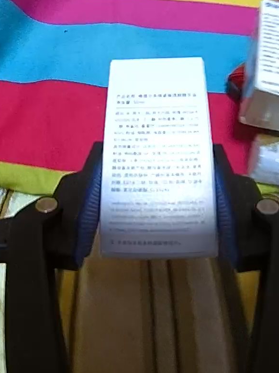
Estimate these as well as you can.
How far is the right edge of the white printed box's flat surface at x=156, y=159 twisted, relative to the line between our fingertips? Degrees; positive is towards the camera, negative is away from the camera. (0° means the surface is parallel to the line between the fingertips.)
5

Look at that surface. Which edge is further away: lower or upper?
The upper edge.

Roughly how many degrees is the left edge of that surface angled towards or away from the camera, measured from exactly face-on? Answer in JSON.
{"direction": "away", "degrees": 4}

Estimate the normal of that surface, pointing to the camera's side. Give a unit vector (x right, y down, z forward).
[-0.12, -0.19, -0.97]

